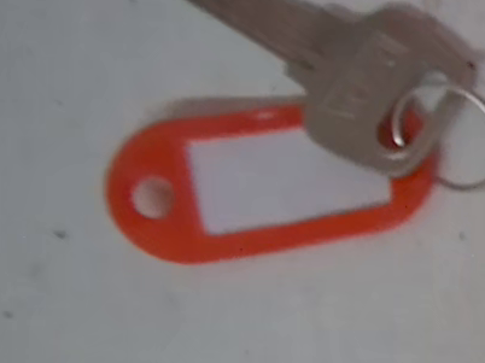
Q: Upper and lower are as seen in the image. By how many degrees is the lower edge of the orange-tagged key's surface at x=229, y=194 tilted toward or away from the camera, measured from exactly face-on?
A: Toward the camera by 3°.
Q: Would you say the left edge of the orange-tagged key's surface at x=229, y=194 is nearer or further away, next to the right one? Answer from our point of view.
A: Further away.
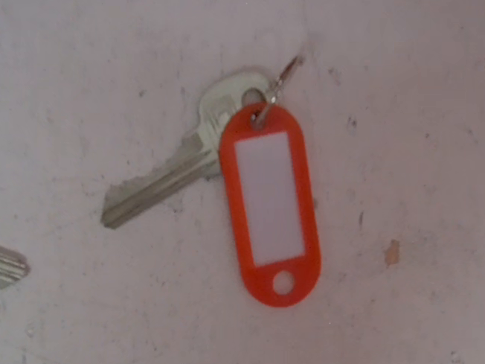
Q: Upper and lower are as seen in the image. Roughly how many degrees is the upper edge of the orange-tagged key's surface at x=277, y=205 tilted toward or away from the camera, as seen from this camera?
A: Away from the camera by 2°.
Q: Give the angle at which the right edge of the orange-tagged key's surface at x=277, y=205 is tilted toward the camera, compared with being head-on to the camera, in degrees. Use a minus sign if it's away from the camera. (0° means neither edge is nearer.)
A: -14
